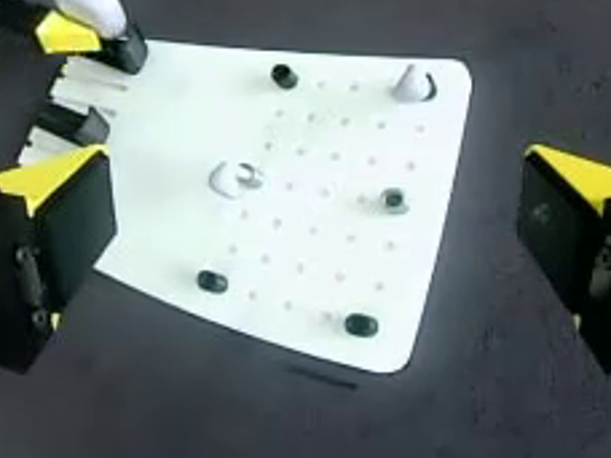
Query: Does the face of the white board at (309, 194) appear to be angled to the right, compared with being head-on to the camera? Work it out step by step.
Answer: Normal (right, down, forward): [-0.39, -0.24, -0.89]
Result: no
